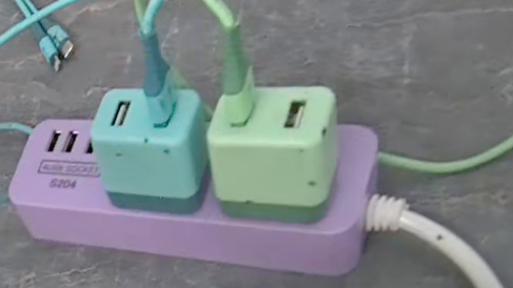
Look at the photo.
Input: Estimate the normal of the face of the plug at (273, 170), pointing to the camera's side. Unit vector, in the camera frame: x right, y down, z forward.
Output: x=-0.22, y=0.72, z=-0.66
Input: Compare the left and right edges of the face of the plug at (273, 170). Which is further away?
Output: the left edge
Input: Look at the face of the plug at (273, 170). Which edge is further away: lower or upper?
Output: the lower edge
